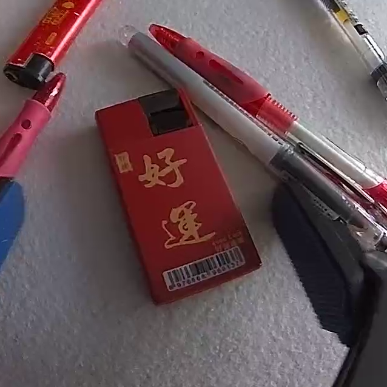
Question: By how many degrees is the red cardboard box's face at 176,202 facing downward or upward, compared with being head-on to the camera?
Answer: 17° up

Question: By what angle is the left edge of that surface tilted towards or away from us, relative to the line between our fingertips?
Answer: 0°

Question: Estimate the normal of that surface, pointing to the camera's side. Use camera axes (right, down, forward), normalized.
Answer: x=0.11, y=-0.32, z=-0.94

